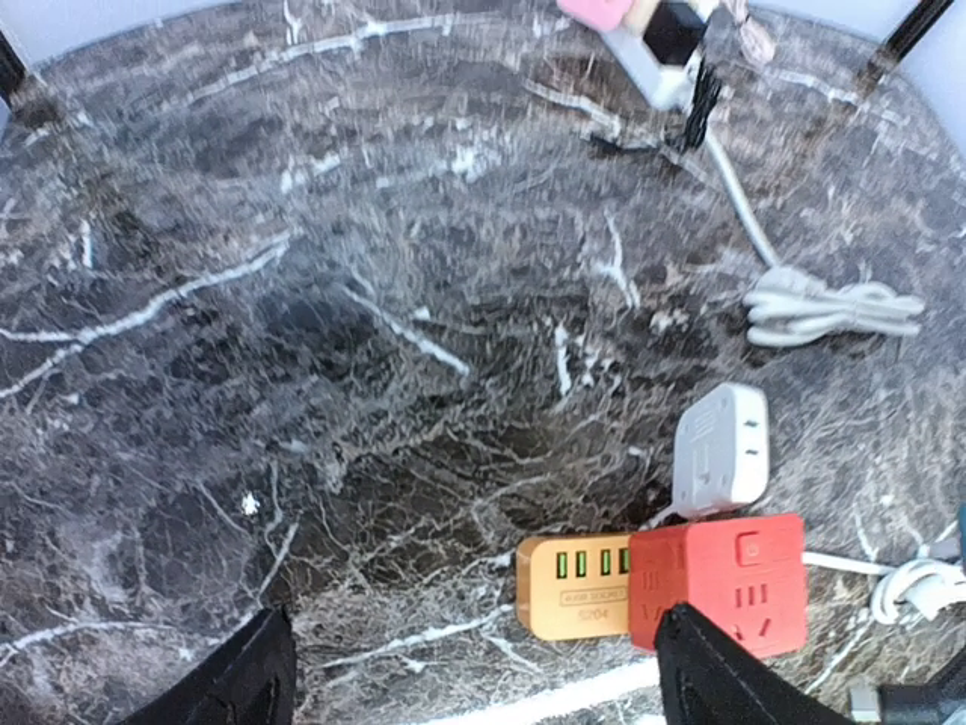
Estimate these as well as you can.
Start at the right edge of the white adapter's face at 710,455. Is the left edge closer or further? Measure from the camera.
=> Further
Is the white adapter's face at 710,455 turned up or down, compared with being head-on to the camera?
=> Up
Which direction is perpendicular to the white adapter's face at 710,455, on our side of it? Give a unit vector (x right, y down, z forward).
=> (-0.98, -0.19, -0.02)
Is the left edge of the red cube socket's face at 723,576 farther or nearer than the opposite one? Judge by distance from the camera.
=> Nearer
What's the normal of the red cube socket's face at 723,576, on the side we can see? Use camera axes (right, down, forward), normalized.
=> (0.09, -0.35, -0.93)
